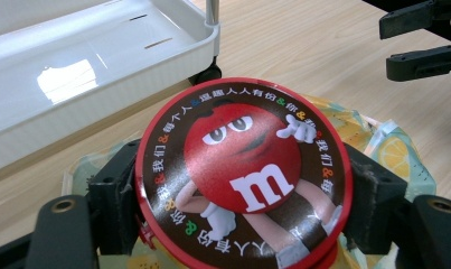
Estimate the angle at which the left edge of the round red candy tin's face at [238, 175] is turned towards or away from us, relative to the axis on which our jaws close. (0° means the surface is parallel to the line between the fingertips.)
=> 0°.
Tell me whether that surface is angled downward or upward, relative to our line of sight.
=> Upward.
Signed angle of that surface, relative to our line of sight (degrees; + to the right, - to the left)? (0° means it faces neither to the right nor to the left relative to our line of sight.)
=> 6
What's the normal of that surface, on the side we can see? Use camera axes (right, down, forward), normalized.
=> [0.05, -0.48, -0.88]
